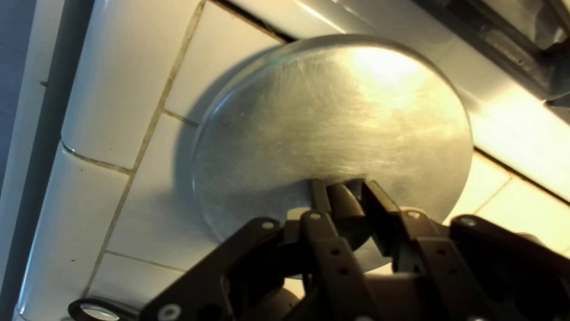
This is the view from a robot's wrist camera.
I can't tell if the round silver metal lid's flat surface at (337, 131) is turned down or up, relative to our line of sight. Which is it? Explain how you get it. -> Normal (right, down, forward): [0.11, 0.51, -0.85]
Result: down
